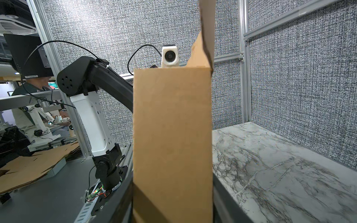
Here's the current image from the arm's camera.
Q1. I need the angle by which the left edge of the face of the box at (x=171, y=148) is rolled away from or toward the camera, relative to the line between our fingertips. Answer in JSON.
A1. {"direction": "away", "degrees": 4}

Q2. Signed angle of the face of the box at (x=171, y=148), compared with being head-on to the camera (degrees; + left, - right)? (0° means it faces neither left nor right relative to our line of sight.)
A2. 5

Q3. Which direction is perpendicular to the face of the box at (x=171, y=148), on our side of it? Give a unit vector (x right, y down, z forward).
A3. (-0.03, -0.01, -1.00)

